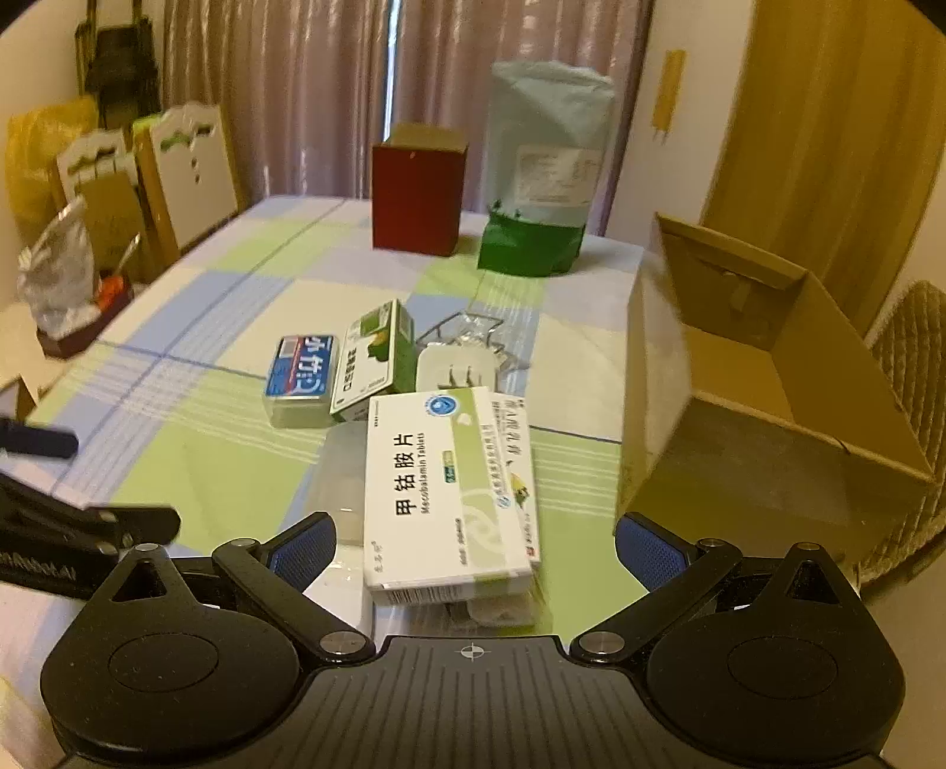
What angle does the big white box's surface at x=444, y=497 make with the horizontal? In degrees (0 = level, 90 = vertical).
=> 7°
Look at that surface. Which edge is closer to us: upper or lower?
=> lower
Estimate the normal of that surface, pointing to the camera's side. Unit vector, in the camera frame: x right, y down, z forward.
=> x=-0.02, y=-0.74, z=-0.67
